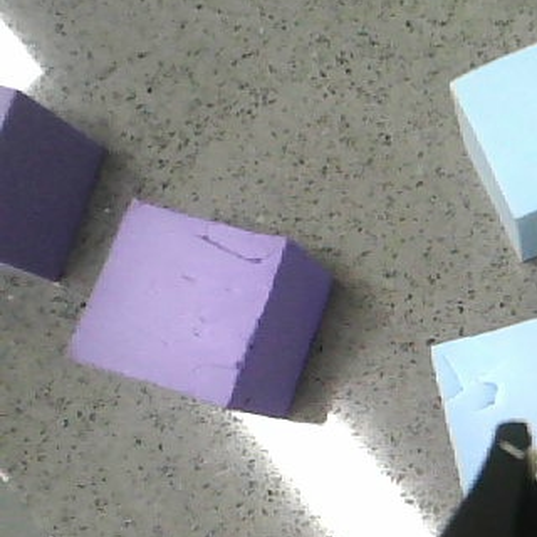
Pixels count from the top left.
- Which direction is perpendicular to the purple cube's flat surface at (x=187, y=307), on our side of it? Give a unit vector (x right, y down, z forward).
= x=-0.31, y=-0.23, z=-0.92
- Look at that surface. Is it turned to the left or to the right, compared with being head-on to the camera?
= Left.
